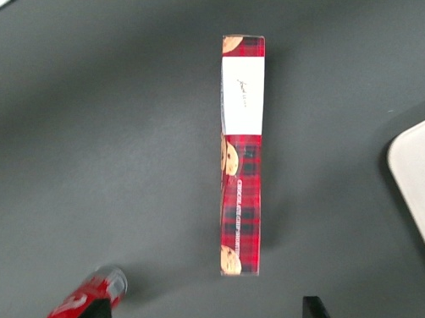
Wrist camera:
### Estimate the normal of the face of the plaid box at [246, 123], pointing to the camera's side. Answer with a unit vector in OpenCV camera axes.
x=-0.03, y=-0.01, z=-1.00

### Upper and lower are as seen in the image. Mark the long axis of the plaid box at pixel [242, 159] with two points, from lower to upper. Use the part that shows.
[239, 275] and [245, 35]

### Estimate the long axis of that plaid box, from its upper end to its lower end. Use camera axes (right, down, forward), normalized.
x=-0.02, y=1.00, z=0.00

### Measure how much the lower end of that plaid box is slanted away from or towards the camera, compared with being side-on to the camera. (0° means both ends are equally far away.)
0°

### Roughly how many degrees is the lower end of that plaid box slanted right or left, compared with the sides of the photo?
1° left

